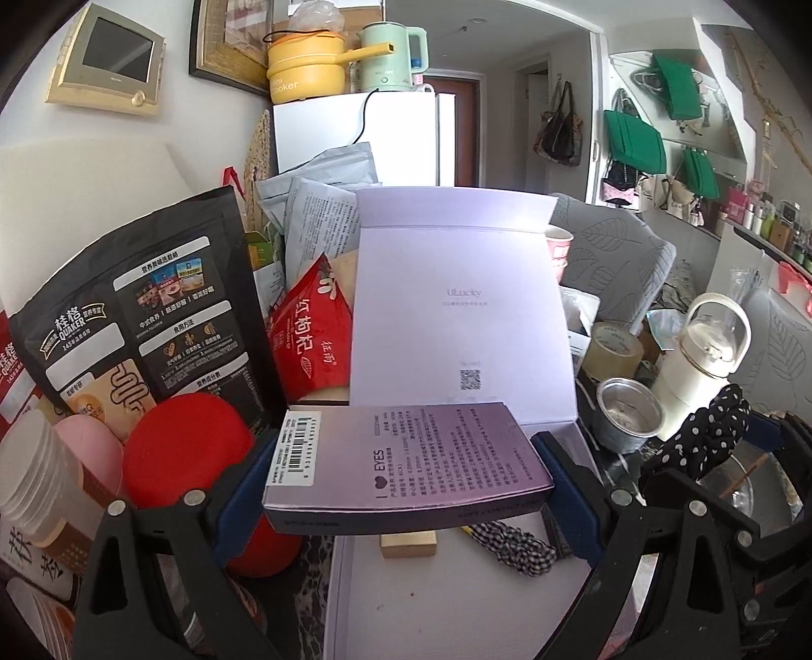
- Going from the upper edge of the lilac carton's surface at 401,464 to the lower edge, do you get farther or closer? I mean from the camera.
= Closer.
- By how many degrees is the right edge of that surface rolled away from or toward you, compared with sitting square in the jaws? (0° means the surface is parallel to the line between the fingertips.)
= 2° away.
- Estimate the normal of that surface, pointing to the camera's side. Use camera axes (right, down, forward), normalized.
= [0.06, -0.92, -0.40]
